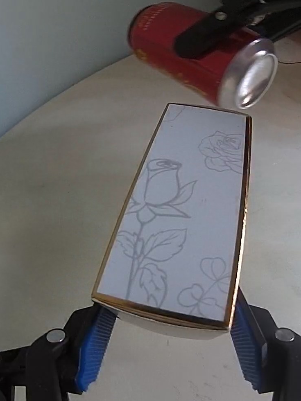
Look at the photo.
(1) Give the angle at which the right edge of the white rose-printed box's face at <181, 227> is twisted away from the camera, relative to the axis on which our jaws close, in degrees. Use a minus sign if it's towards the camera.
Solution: -4
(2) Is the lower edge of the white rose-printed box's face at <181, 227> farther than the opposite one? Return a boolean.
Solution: False
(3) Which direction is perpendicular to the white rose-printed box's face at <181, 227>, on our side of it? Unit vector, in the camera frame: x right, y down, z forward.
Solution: x=-0.13, y=-0.52, z=-0.84
